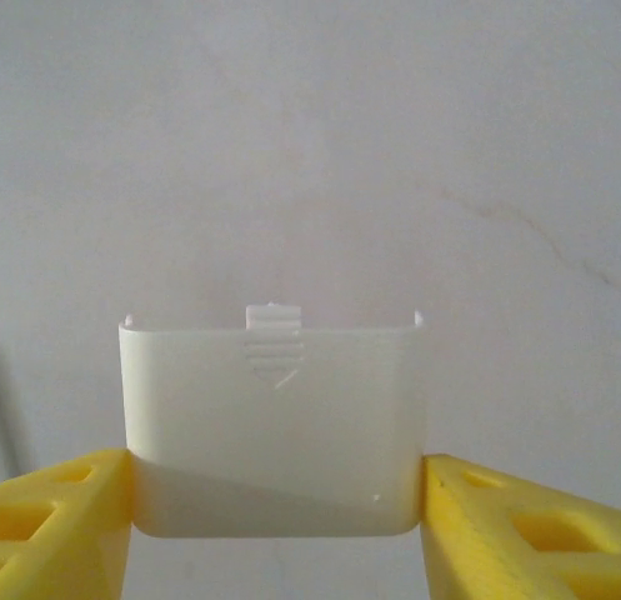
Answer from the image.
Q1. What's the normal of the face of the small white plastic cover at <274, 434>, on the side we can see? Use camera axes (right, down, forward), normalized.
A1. x=0.07, y=0.11, z=-0.99

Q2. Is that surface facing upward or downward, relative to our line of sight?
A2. Down.

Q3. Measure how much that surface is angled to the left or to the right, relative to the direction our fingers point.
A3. 0°.

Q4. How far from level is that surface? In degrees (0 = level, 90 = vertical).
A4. 9°.

